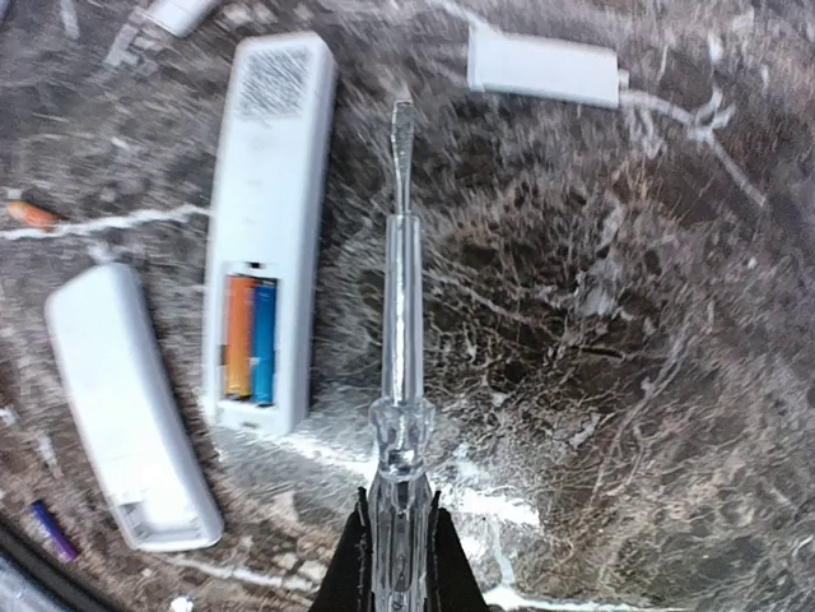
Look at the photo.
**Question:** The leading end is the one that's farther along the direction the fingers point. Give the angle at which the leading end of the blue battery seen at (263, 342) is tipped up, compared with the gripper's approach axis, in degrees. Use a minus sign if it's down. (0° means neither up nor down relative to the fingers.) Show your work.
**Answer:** Ends: upper (265, 281); lower (262, 403)
Axis, lower to upper (right, down, forward): [0.05, -1.00, -0.03]
Fingers: [-0.02, -0.43, 0.90]
Result: 66

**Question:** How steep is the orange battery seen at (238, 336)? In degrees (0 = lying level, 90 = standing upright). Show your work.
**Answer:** Ends: lower (237, 397); upper (241, 276)
Axis, upper to lower (right, down, forward): [-0.08, 1.00, 0.05]
Up: [-0.09, 0.03, -1.00]
Result: 1°

